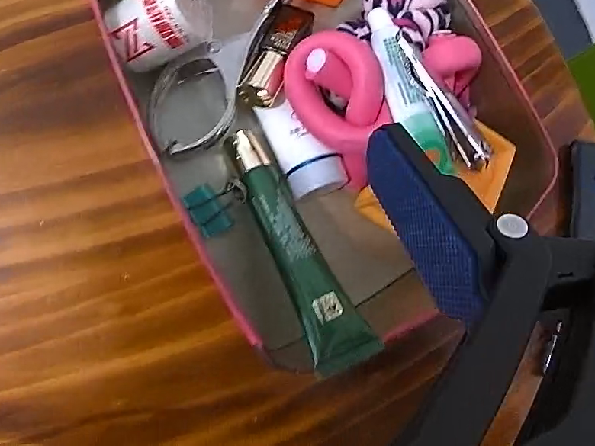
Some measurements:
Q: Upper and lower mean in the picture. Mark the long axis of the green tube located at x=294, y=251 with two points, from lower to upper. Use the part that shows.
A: x=350, y=367 and x=238, y=133
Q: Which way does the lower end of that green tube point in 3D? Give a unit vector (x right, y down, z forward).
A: (0.42, 0.84, -0.33)
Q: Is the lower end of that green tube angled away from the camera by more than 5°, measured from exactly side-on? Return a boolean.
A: false
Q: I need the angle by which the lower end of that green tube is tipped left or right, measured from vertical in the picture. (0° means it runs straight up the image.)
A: right by 26°
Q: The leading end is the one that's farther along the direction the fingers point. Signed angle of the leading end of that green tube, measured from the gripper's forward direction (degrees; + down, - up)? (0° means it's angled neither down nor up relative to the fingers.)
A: -20
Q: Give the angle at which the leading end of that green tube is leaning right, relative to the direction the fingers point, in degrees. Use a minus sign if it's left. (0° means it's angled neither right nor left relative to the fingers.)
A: -17
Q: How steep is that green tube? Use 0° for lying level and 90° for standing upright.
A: 23°
